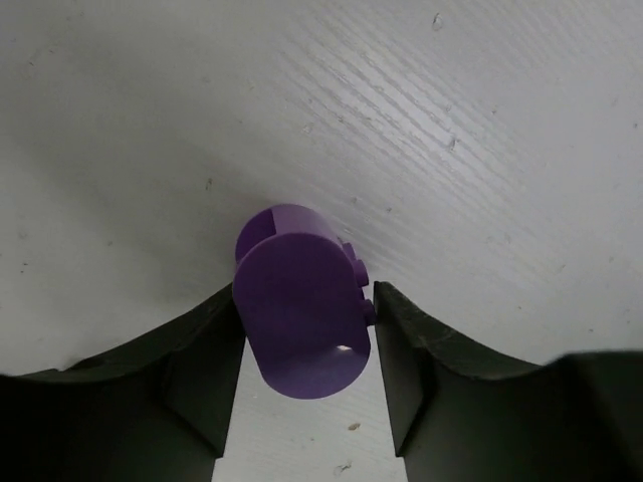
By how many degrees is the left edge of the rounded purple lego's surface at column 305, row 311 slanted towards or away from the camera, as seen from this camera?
1° towards.
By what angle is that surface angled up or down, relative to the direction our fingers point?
33° up.
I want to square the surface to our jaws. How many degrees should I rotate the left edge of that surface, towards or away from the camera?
Turn it 4° away from the camera.
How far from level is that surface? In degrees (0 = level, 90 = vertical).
8°.
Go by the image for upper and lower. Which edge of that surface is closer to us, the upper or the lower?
Upper.
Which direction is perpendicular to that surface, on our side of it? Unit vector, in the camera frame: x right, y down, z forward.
(0.06, 0.29, -0.95)
